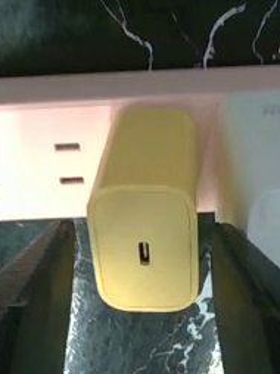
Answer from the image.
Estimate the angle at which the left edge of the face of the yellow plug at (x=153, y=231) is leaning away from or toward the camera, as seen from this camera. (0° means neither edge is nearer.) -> 2 degrees away.
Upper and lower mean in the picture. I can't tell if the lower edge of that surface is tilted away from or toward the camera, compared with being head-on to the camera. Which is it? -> Away.
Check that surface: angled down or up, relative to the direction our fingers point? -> Up.
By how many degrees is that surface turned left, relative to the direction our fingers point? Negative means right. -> 2
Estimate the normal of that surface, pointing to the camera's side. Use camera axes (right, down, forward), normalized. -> x=-0.05, y=0.53, z=-0.85
